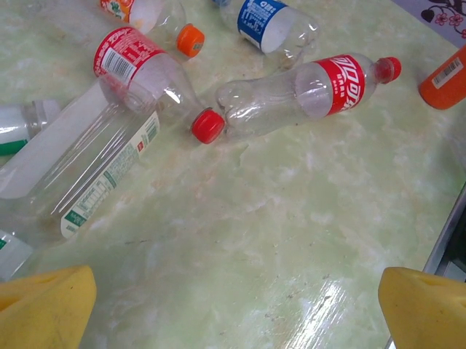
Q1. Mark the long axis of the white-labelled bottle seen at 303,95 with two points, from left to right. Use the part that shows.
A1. 222,122 and 400,62

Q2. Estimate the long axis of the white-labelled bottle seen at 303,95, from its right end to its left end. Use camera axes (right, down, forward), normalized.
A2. (-0.89, 0.36, -0.27)

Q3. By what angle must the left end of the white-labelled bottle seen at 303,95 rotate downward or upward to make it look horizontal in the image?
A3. Turn it upward by 19°.

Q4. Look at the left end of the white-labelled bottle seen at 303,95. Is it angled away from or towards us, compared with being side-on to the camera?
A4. Towards us.

